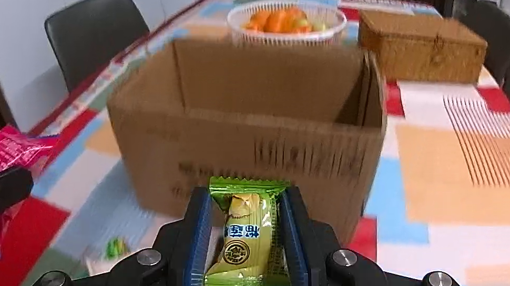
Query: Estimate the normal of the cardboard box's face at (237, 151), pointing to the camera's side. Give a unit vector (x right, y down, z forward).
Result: [-0.25, 0.63, -0.73]
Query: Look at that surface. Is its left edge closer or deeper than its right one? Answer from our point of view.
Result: deeper
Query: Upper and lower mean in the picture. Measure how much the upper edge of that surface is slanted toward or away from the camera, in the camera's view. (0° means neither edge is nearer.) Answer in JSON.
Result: {"direction": "toward", "degrees": 43}
